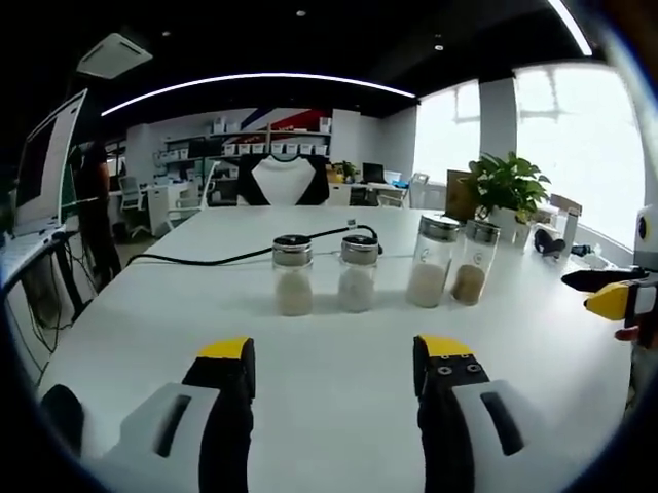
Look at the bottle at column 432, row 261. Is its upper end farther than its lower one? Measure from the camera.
No.
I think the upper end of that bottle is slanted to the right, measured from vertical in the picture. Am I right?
Yes.
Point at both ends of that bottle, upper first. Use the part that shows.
column 442, row 216 and column 420, row 306
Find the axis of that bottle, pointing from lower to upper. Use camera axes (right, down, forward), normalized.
[0.07, -0.94, -0.33]
